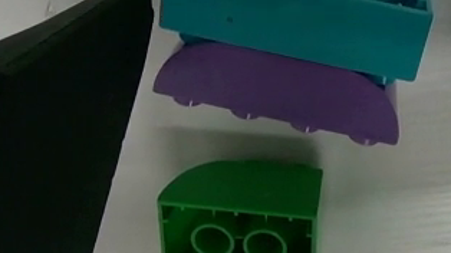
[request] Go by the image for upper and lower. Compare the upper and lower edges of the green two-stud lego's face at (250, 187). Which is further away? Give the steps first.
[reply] Normal (right, down, forward): [-0.03, -0.83, -0.56]
Result: The upper edge
